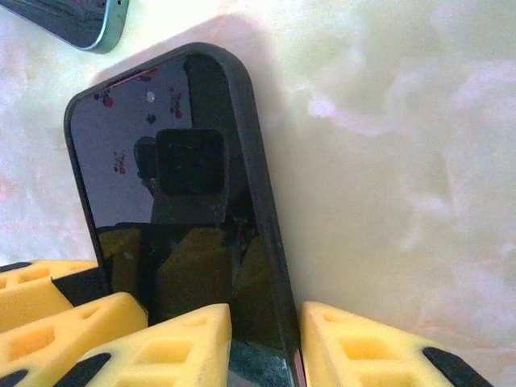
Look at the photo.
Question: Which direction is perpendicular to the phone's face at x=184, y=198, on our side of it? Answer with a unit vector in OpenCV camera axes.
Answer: [-0.46, 0.20, -0.87]

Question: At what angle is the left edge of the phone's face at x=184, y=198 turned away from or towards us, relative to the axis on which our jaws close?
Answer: 26° away.

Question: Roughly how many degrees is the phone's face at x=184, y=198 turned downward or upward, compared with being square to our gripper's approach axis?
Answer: 12° up.

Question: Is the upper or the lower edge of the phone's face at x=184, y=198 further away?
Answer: Lower.

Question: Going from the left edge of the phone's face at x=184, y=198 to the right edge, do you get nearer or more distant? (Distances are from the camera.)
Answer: Nearer.

